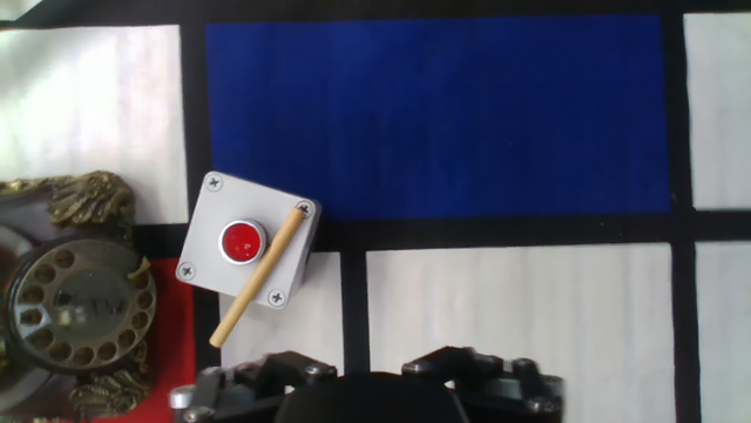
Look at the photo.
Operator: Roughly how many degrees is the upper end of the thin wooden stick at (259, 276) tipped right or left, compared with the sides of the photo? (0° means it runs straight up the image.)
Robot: 33° right.
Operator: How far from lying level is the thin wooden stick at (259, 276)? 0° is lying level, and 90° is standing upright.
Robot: 1°.
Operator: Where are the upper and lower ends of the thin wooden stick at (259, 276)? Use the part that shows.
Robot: (301, 210) and (214, 346)
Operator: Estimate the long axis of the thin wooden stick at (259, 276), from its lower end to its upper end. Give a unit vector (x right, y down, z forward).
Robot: [0.54, -0.84, -0.02]
